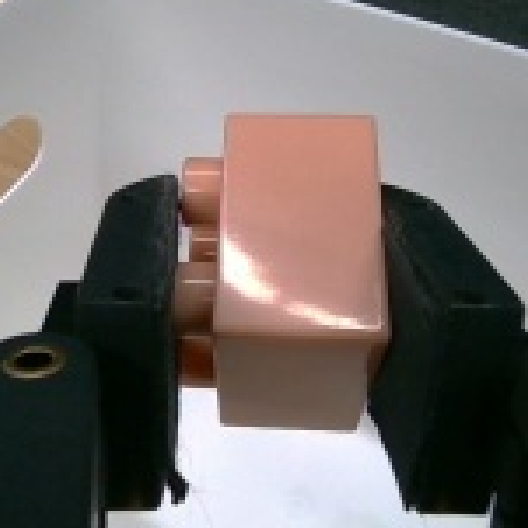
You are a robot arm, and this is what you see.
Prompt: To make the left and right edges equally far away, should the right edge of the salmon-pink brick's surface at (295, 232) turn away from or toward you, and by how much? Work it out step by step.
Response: Normal (right, down, forward): (0.01, -0.49, -0.87)
Result: Turn it toward me by 3°

